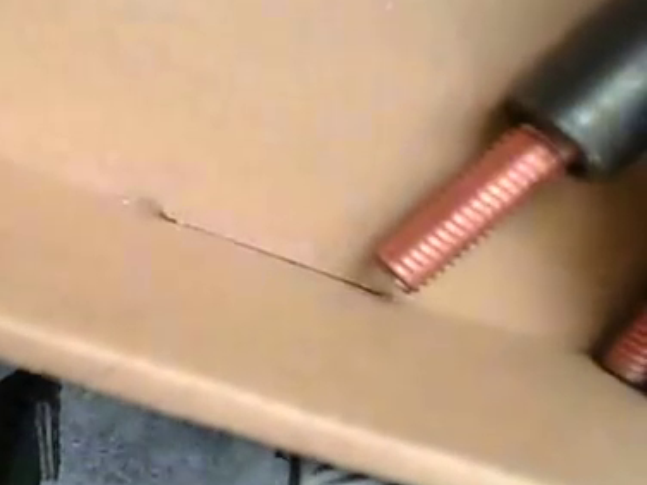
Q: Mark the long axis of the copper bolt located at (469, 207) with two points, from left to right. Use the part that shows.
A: (389, 276) and (556, 131)
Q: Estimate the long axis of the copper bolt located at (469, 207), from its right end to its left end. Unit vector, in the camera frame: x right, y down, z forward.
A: x=-0.72, y=0.69, z=0.05
